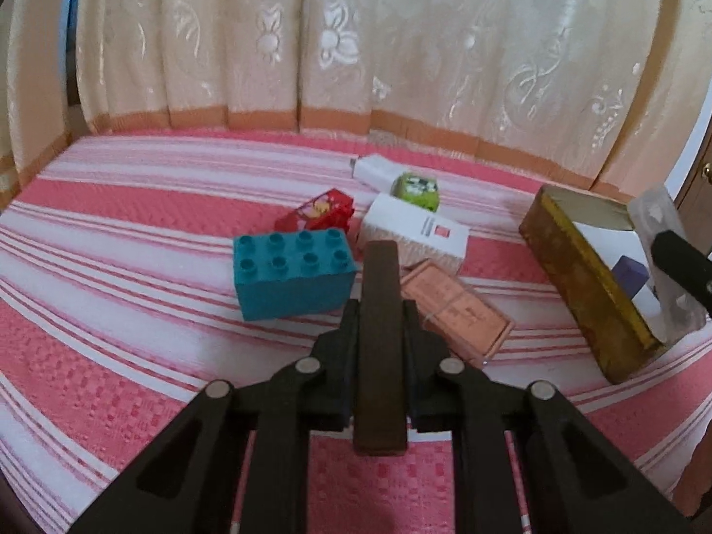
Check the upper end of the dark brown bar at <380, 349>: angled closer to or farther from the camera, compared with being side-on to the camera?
Farther

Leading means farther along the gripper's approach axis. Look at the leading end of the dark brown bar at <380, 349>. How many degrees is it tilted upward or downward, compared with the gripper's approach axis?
25° up

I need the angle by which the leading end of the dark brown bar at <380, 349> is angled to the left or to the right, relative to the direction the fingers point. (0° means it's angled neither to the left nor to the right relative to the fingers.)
1° right

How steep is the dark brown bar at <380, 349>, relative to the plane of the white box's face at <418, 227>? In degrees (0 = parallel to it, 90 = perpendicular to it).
1°

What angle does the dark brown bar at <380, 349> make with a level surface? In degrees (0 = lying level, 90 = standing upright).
1°

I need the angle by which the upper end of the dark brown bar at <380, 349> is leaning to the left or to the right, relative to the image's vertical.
0°

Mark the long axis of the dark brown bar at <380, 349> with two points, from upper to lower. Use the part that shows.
<381, 240> and <379, 455>

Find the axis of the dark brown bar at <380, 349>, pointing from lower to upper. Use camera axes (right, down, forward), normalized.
(0.07, -0.73, 0.68)

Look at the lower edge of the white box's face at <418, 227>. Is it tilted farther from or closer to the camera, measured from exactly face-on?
Closer

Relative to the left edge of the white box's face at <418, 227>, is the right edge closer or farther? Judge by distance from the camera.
Farther

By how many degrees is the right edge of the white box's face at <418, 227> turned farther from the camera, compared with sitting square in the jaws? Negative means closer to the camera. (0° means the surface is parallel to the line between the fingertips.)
10

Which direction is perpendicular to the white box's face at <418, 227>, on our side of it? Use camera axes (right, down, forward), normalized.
(0.14, -0.66, -0.74)

